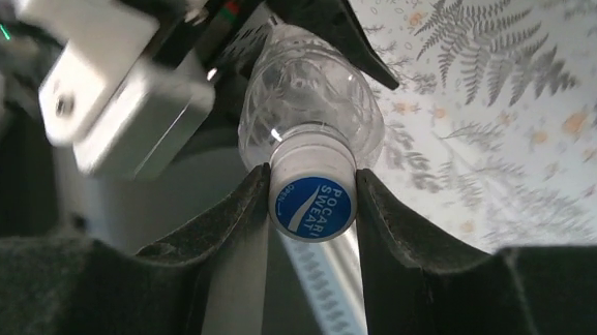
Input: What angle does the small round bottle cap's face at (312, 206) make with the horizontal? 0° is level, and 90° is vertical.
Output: 52°
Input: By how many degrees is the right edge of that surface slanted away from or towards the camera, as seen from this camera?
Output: Towards by 1°
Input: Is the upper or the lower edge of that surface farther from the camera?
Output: Lower
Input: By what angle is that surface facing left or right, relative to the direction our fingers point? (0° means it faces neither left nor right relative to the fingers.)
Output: 0°
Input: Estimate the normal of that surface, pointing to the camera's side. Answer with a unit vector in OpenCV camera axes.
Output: x=-0.05, y=0.51, z=-0.86
